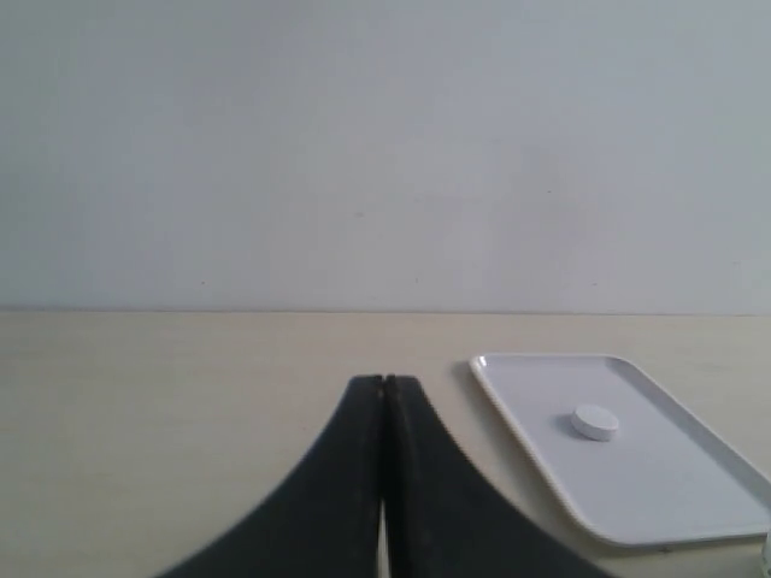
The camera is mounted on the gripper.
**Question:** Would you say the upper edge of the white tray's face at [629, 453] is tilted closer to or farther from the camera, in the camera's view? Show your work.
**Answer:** Normal (right, down, forward): [0.12, -0.92, -0.38]
Result: Farther

